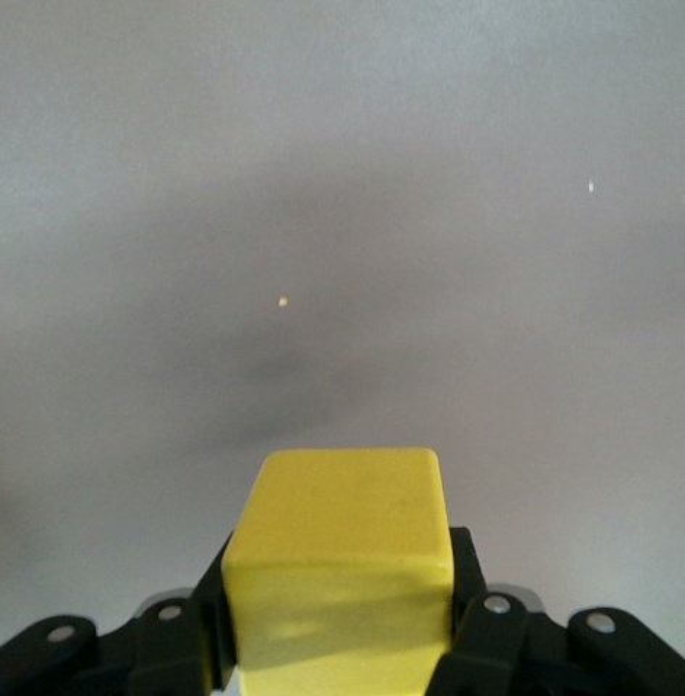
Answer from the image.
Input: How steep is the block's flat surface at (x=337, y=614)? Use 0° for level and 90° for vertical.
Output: 6°.
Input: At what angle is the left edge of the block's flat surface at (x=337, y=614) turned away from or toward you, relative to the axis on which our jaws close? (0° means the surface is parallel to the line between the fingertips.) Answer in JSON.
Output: {"direction": "toward", "degrees": 2}
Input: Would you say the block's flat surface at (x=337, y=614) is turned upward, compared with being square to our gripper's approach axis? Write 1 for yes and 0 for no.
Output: 0
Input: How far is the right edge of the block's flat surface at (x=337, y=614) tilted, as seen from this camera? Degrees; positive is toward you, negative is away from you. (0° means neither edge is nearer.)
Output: 2
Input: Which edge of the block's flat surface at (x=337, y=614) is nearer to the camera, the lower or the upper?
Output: The upper edge.
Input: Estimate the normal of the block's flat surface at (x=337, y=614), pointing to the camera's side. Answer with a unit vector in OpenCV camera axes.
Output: [-0.03, 0.34, -0.94]
